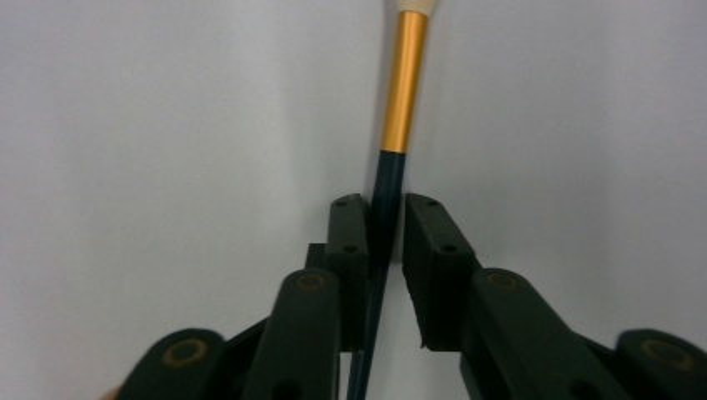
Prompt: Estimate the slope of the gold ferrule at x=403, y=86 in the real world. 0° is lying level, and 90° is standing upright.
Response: 1°.

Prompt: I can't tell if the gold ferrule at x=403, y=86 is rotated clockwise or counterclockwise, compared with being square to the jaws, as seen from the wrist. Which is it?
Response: Clockwise.

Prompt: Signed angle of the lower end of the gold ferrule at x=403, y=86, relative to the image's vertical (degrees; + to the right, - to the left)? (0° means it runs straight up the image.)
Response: -10

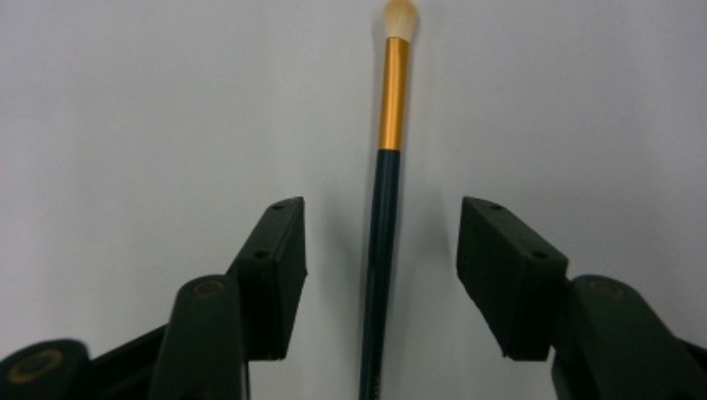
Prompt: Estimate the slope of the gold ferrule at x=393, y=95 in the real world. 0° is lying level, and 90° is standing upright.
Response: 1°.

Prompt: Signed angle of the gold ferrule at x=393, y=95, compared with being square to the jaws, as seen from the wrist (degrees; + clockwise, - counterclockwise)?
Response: 4

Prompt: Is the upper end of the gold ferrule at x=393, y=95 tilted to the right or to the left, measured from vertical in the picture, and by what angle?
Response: 4° to the right.

